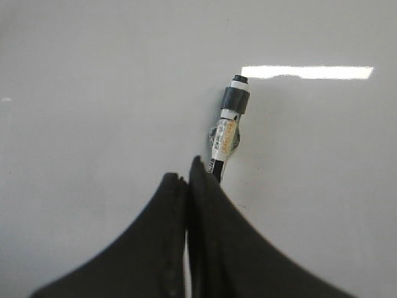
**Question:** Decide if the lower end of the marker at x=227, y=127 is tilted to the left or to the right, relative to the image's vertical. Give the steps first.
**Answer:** Ends: lower x=213, y=180; upper x=242, y=75
Result: left

